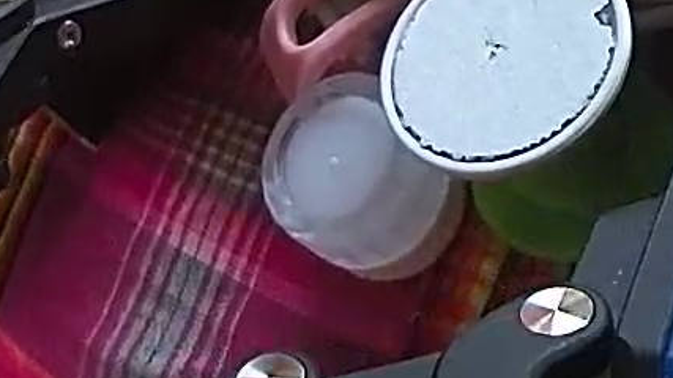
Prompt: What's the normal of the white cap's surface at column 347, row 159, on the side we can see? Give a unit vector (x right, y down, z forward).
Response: (-0.52, -0.29, -0.80)

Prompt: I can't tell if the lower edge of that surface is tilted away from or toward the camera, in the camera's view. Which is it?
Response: toward

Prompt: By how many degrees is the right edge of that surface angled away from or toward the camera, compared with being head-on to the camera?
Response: 32° toward

